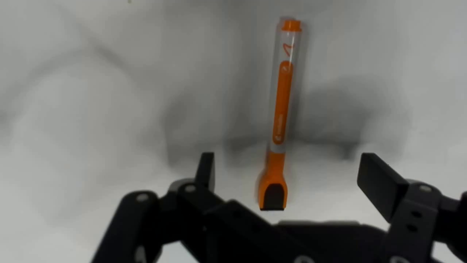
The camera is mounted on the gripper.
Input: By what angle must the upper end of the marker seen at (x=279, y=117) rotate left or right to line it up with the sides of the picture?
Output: Turn it 6° left.
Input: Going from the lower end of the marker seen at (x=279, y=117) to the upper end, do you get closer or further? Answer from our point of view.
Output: Closer.
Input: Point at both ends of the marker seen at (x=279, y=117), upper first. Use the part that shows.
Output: (x=290, y=19) and (x=269, y=211)
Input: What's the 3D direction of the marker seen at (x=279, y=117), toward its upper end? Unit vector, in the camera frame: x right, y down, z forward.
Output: (0.03, -0.91, -0.42)
